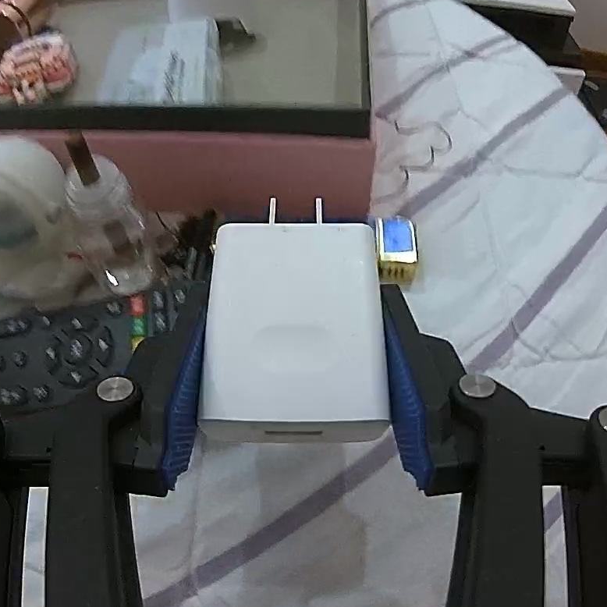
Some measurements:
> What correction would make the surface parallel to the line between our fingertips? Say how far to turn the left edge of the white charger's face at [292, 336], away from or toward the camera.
turn it 1° toward the camera
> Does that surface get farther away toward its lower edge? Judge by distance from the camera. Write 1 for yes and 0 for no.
0
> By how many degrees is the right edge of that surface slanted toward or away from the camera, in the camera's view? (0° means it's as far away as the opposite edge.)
0°
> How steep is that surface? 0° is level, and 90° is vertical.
2°
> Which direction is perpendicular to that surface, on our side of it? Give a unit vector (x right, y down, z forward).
(0.01, -0.44, -0.90)
